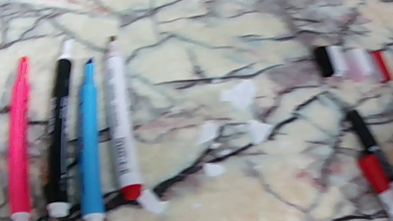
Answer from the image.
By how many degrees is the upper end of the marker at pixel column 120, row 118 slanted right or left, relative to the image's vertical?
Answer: 7 degrees left
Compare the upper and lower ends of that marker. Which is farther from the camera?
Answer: the upper end
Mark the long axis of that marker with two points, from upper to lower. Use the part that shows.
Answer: column 113, row 36 and column 134, row 200
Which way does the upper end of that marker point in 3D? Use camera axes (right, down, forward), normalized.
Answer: (-0.21, -0.89, 0.41)
